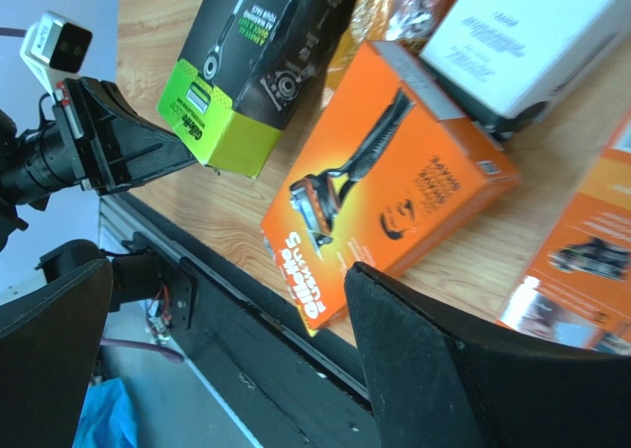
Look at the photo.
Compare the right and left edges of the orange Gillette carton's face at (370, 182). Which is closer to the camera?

right

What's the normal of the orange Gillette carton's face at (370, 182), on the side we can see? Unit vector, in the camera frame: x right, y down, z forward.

[-0.80, 0.17, -0.58]

